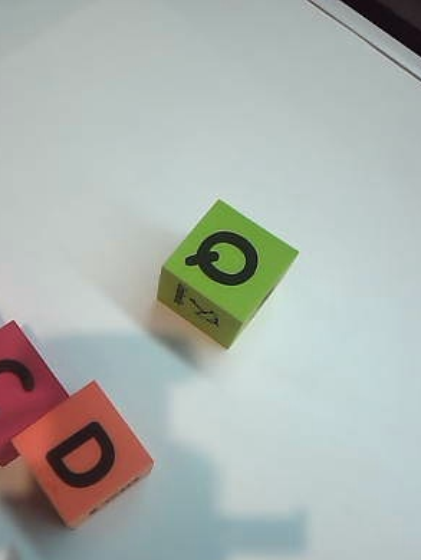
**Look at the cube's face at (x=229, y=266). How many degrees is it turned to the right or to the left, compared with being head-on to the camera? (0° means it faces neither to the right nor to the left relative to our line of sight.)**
8° to the right

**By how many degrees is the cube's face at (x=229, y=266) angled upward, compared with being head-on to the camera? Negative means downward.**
23

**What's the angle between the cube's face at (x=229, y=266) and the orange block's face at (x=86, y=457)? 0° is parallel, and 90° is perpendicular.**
1°

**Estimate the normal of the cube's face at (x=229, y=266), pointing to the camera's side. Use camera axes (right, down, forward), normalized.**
(0.11, -0.37, -0.92)

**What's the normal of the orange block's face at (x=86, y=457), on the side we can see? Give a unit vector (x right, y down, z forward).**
(0.11, -0.38, -0.92)

